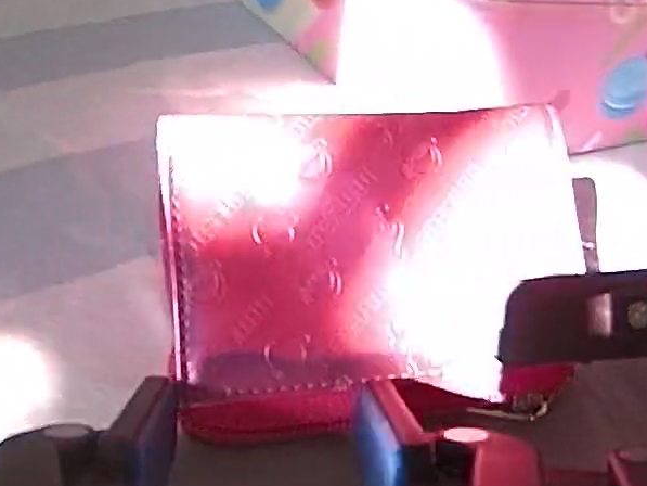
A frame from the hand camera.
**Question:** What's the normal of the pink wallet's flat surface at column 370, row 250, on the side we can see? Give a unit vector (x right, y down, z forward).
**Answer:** x=0.25, y=-0.28, z=-0.93

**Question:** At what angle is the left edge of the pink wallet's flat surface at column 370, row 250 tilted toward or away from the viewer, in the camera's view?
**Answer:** 18° toward

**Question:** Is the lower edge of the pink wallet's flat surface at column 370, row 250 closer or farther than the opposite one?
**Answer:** closer

